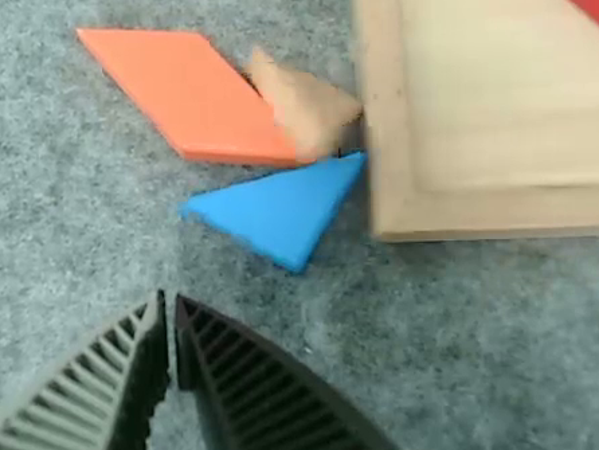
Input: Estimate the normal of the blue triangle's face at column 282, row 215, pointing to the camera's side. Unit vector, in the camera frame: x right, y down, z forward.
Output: [0.03, -0.26, -0.96]
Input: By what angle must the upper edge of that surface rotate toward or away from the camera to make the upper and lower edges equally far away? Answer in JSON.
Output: {"turn": "toward", "degrees": 16}
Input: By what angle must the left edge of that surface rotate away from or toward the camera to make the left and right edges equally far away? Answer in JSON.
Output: {"turn": "none", "degrees": 0}
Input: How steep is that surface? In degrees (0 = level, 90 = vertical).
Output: 2°.
